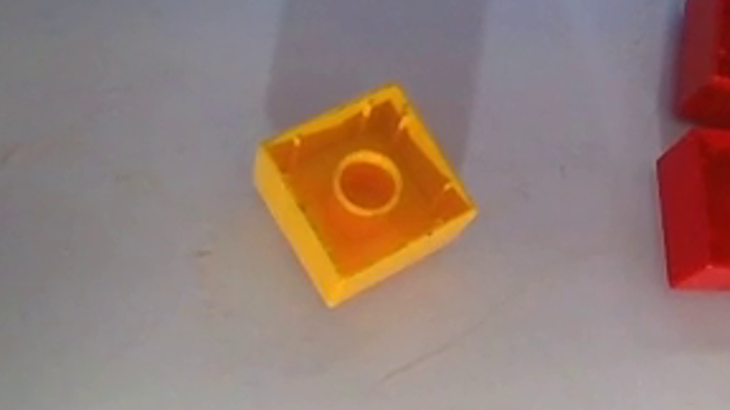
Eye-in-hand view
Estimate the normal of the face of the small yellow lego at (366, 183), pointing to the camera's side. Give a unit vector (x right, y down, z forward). x=0.09, y=-0.28, z=-0.95
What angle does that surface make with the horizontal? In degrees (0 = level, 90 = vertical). 5 deg
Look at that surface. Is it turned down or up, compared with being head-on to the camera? up
